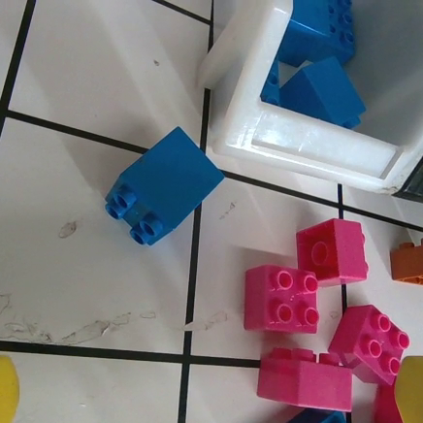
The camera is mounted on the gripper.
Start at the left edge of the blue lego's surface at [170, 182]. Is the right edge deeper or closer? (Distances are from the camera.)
Deeper.
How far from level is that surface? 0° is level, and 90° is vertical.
1 deg.
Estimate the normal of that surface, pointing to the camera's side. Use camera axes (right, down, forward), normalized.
[0.43, -0.28, -0.86]
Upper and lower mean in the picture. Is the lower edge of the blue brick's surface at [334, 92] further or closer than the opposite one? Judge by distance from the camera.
Closer.
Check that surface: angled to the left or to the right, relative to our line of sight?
Right.
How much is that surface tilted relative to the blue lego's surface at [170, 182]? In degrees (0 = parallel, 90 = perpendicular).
1 deg.
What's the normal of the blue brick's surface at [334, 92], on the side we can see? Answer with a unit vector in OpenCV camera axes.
[0.43, -0.27, -0.86]
